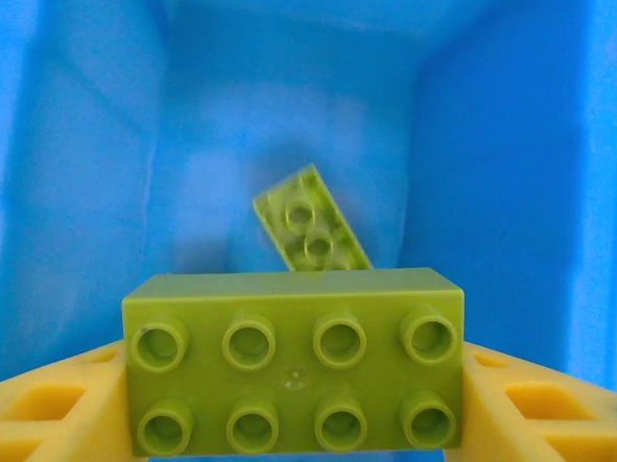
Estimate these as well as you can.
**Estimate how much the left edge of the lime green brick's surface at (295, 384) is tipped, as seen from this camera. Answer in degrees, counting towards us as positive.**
1

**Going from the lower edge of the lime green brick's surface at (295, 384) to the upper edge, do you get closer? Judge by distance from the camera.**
Yes

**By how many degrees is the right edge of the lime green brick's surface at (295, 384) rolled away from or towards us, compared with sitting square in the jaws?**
1° away

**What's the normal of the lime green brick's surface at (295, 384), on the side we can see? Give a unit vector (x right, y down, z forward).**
x=0.05, y=0.11, z=-0.99

